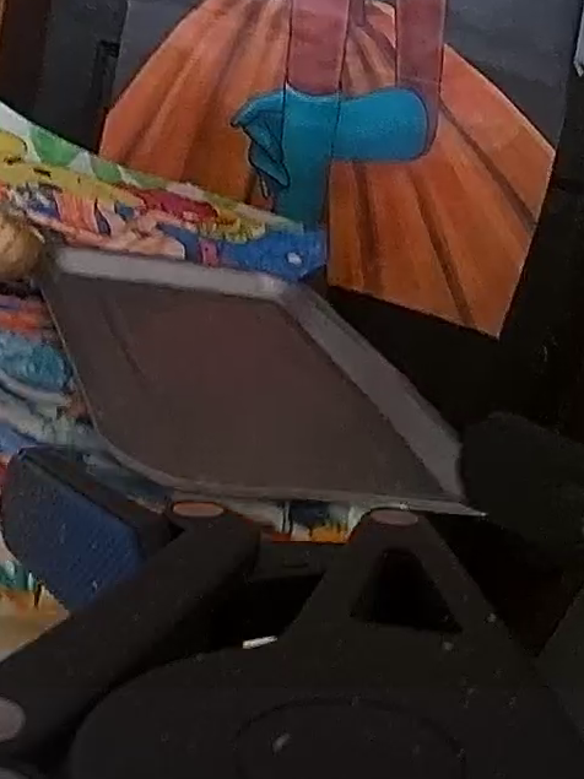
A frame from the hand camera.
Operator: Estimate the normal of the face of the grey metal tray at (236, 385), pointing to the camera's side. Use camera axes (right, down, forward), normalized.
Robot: x=0.30, y=-0.89, z=-0.35
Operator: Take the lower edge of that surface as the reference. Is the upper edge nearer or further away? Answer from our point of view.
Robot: further away
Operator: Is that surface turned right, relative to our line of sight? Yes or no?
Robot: yes
